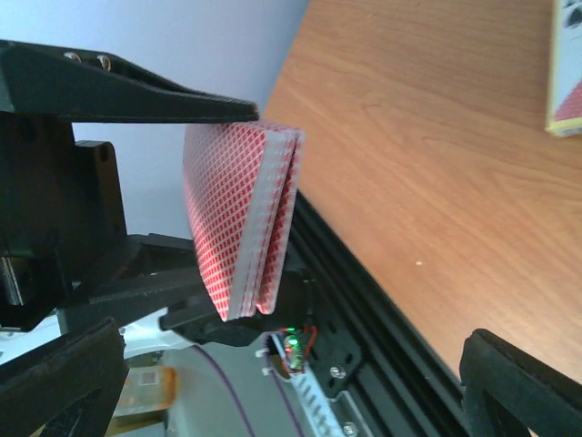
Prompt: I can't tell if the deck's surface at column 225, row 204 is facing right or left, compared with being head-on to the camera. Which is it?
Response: left

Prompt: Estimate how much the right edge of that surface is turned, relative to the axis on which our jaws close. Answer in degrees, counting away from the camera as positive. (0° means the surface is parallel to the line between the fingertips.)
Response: -56

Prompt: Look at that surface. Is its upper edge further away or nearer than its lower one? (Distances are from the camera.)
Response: further away

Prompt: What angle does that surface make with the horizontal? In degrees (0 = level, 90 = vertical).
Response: 3°

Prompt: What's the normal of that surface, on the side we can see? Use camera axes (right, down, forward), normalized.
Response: x=-0.83, y=-0.08, z=-0.55

